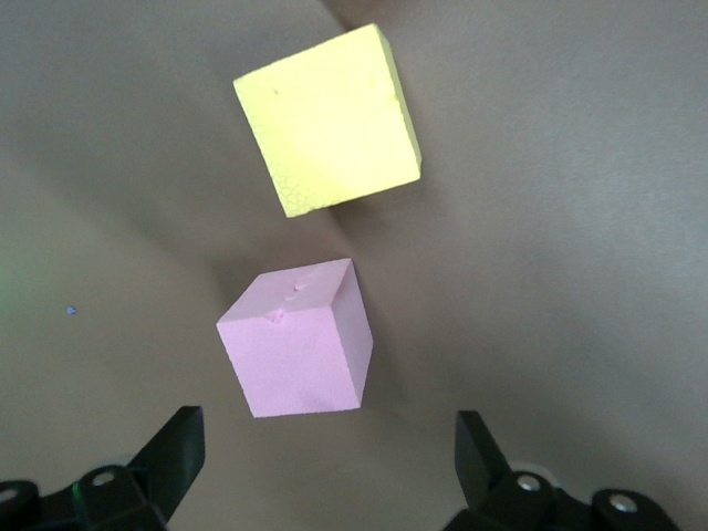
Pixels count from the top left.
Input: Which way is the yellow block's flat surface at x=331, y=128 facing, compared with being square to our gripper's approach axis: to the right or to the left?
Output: Left.
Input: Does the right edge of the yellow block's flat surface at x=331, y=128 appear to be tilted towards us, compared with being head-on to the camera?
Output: Yes.
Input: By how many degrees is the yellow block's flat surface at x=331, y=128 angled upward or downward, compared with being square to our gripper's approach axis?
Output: Down by 17°.
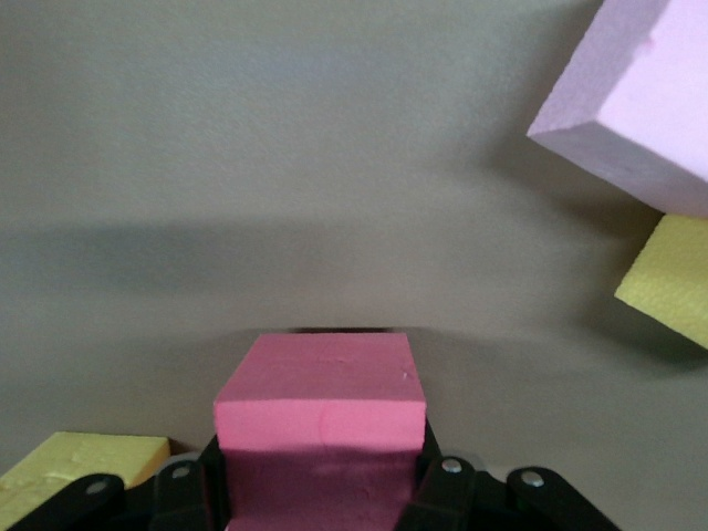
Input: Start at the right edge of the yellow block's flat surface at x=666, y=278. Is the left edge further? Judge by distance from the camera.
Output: Yes.
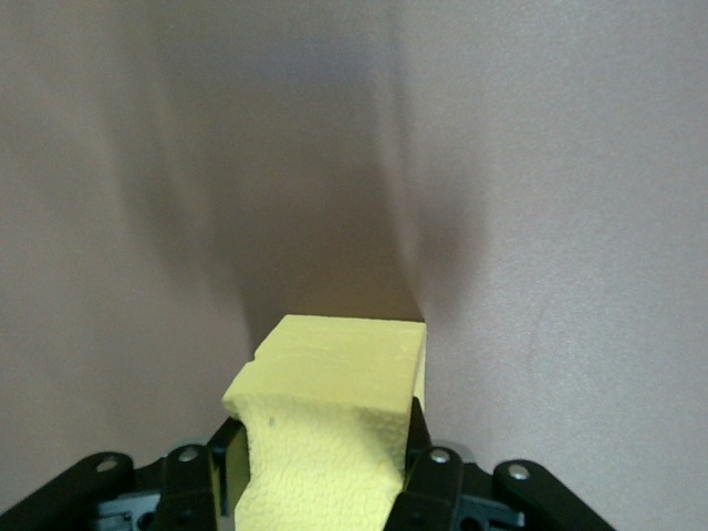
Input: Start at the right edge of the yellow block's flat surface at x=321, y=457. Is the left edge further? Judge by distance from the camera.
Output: Yes.
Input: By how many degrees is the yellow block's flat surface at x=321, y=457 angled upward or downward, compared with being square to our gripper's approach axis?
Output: Down by 7°.
